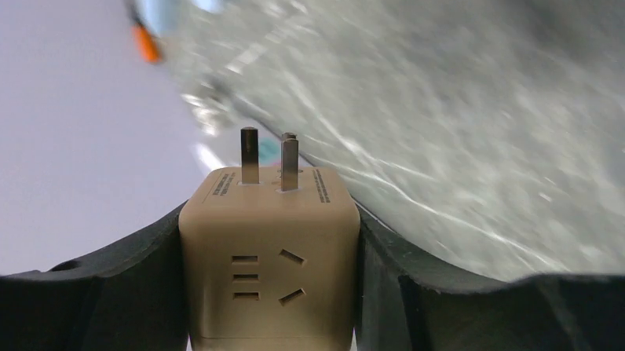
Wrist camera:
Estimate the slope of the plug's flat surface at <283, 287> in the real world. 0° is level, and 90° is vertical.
61°
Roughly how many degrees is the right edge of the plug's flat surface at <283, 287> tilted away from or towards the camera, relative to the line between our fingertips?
Away from the camera by 2°
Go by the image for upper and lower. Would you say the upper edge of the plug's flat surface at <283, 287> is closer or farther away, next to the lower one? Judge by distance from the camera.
Closer
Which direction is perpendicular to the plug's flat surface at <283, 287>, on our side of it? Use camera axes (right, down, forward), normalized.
x=0.09, y=0.25, z=-0.96
